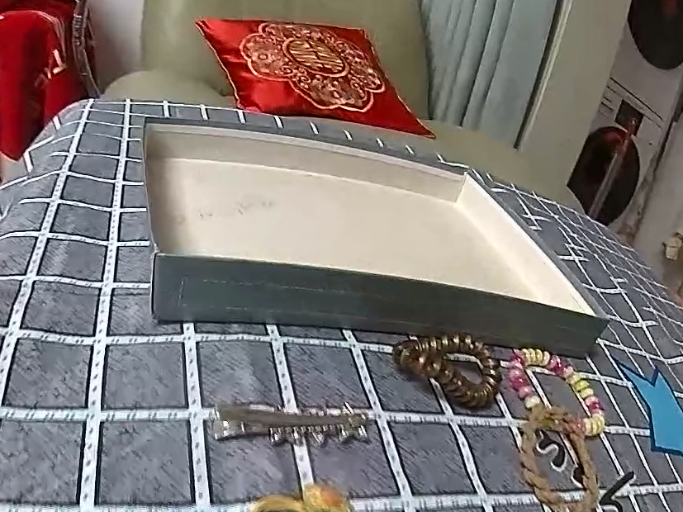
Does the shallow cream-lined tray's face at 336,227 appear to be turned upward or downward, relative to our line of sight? Upward.
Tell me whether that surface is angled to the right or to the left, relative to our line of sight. To the right.
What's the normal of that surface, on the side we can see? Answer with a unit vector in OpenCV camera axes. x=0.30, y=-0.84, z=-0.46
